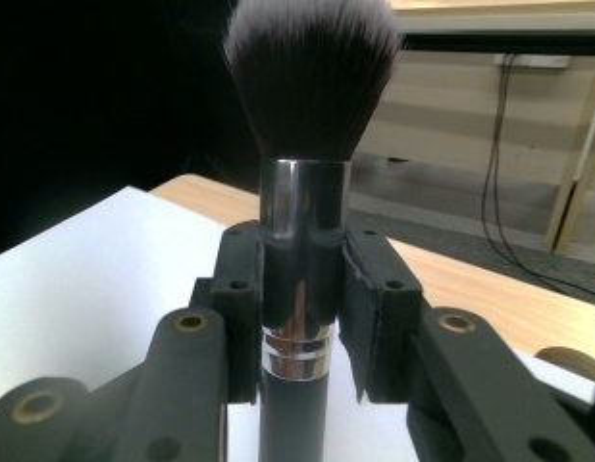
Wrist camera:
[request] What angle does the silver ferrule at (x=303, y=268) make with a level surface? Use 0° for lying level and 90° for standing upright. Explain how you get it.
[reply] Ends: upper (x=310, y=160); lower (x=295, y=380)
Axis, lower to upper (right, down, forward): (0.06, -0.96, -0.28)
Up: (-0.08, -0.82, -0.57)
Result: 70°
